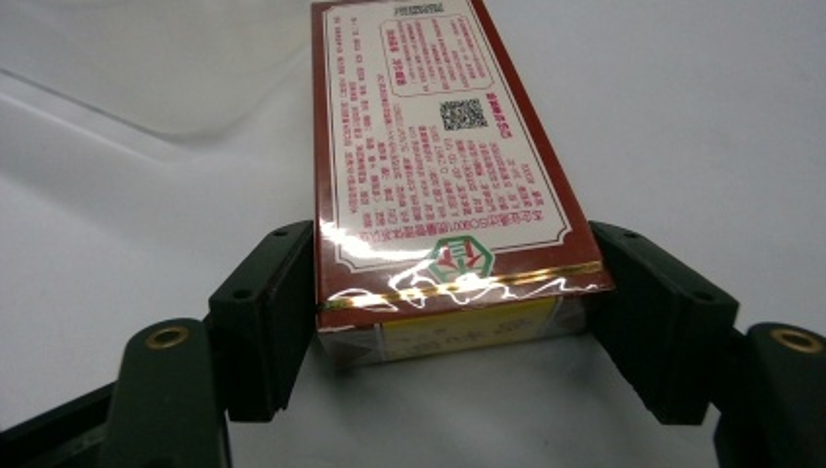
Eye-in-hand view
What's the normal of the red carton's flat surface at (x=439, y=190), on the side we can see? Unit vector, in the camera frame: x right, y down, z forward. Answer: x=-0.03, y=-0.54, z=-0.84
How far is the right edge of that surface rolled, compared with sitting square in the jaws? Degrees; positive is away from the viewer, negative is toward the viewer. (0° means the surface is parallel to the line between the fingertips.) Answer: -2
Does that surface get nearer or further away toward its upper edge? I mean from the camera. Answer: further away
